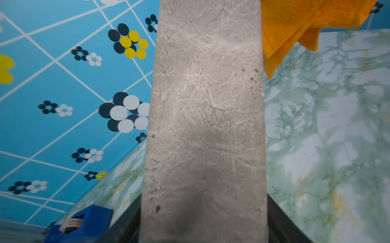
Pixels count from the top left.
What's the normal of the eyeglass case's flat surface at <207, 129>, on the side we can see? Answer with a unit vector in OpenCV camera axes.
x=-0.05, y=-0.11, z=-0.99
